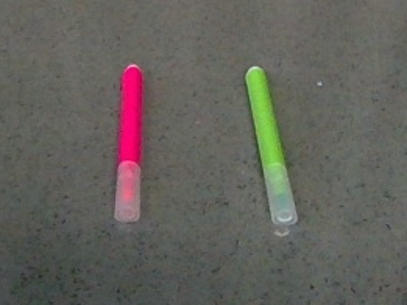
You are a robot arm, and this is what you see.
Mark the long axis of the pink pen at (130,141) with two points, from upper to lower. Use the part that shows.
(134,66) and (126,222)
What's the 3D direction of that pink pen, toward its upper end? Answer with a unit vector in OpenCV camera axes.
(-0.04, -0.78, 0.62)
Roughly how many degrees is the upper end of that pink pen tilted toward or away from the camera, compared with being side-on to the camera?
away from the camera by 40°
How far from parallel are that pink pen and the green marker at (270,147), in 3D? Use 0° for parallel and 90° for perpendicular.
2°
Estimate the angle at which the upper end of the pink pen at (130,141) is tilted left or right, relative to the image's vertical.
right by 3°
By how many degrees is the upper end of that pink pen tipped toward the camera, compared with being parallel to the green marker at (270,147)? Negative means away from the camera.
1
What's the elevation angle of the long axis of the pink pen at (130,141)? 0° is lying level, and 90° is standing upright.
4°
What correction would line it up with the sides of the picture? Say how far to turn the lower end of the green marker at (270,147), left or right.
turn it left by 12°
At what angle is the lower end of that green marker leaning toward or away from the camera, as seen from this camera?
toward the camera by 39°
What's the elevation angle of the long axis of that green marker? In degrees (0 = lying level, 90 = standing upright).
4°
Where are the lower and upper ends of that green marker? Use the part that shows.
(289,235) and (253,67)
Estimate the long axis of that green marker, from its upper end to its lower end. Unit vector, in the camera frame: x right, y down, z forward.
(0.07, 0.77, -0.63)
